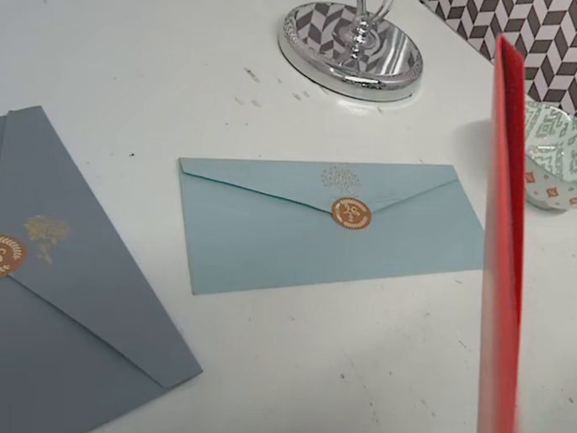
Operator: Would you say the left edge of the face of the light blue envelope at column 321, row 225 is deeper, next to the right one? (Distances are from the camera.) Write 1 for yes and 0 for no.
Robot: 0
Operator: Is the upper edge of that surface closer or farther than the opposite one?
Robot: farther
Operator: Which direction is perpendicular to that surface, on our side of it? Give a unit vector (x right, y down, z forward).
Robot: [0.18, -0.68, -0.72]
